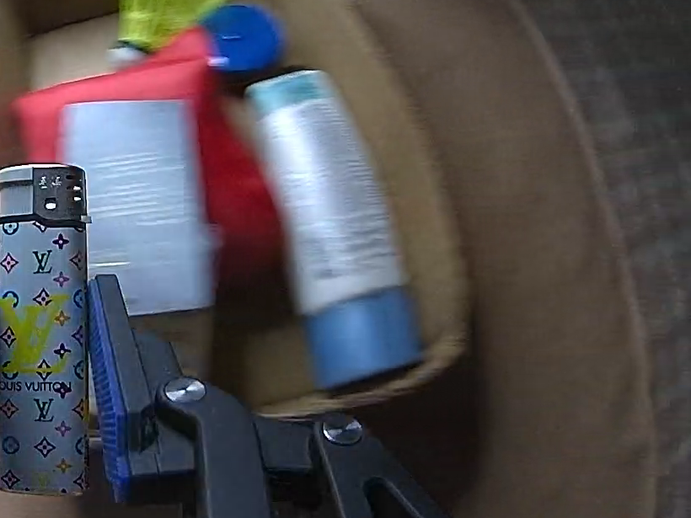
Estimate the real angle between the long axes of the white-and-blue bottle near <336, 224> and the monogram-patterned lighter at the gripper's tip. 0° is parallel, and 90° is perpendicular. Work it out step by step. Ends: upper <288, 70>; lower <366, 381>
Axis, lower to upper (right, down, forward): [-0.24, -0.92, 0.29]
Other ends: upper <40, 164>; lower <43, 496>
Other axis, lower to upper: [-0.12, -0.99, 0.06]
Result: 16 deg.
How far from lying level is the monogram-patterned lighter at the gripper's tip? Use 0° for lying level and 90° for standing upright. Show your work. Ends: lower <43, 496>; upper <40, 164>
Axis, upper to lower (right, down, forward): [0.12, 0.99, -0.06]
Up: [0.18, -0.34, -0.92]
Result: 15 deg.
